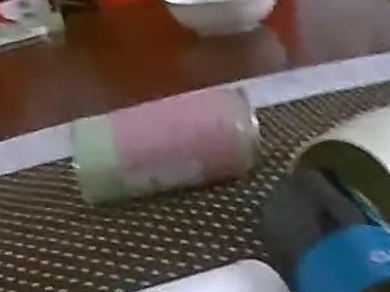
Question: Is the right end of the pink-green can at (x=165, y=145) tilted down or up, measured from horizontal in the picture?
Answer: up

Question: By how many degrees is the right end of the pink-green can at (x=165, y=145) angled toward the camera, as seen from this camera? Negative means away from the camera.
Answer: -2

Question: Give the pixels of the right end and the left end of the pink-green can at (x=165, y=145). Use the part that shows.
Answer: (x=259, y=128) and (x=72, y=165)

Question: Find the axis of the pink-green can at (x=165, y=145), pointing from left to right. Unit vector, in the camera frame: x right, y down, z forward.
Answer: [0.98, -0.19, 0.08]

